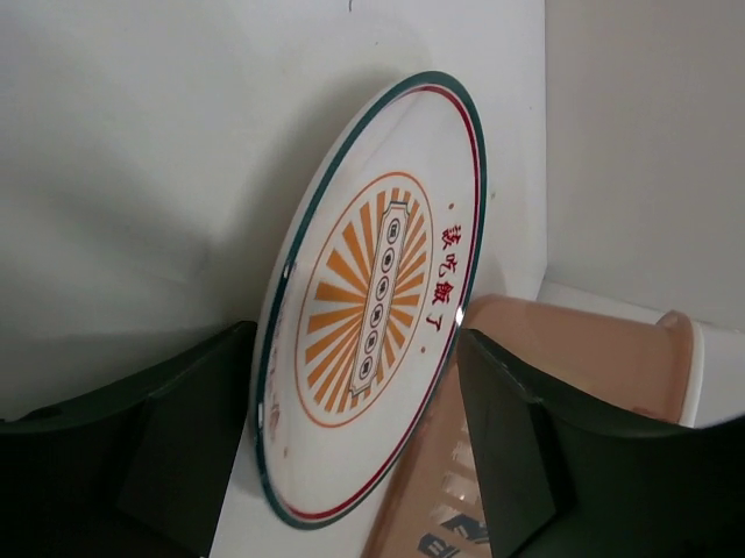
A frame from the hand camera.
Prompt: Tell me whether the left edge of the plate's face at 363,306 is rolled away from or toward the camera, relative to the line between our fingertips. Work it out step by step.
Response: Normal (right, down, forward): x=0.85, y=0.28, z=-0.44
Line between the fingertips: x=1.00, y=0.01, z=-0.01
Result: Toward

